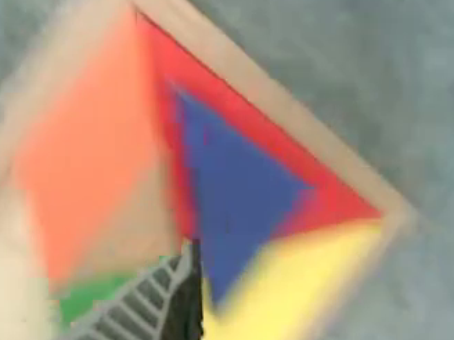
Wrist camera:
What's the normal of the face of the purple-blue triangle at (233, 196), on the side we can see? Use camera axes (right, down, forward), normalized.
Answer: (0.31, 0.29, -0.91)
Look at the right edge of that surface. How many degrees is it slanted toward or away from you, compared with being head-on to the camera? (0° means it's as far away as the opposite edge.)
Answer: Away from me by 20 degrees
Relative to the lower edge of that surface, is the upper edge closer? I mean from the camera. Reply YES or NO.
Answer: YES
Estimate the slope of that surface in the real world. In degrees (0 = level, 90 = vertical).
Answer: 0 degrees
